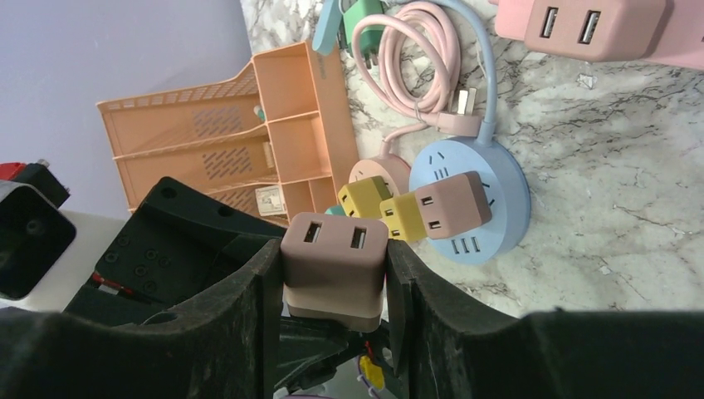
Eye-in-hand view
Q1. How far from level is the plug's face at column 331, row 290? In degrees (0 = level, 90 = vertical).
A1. 50°.

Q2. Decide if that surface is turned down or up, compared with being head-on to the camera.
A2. Down.

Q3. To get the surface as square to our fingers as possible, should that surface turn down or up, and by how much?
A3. Turn it 15° down.

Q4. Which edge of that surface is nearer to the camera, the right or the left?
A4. Right.

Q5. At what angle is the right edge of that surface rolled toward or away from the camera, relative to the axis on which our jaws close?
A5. 8° toward.

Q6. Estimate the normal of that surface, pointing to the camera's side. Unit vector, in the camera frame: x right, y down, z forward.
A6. (-0.14, 0.57, -0.81)

